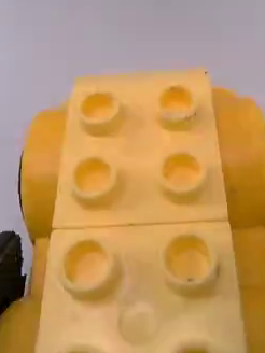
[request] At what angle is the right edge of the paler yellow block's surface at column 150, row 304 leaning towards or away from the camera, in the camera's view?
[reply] 4 deg towards
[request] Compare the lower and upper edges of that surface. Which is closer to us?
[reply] lower
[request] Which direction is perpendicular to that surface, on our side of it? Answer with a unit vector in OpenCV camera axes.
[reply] x=-0.10, y=-0.50, z=-0.86
